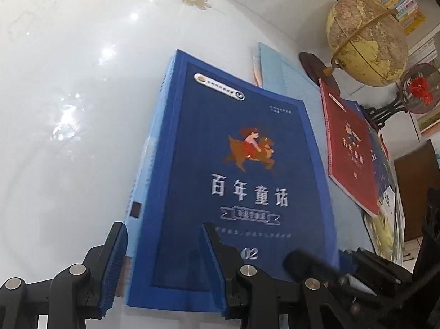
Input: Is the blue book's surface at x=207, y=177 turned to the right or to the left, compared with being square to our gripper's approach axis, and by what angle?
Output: 15° right
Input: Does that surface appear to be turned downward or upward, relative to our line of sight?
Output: up
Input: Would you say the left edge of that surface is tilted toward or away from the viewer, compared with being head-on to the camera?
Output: toward
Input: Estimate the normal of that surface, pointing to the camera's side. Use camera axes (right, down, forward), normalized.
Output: x=0.45, y=-0.41, z=-0.79
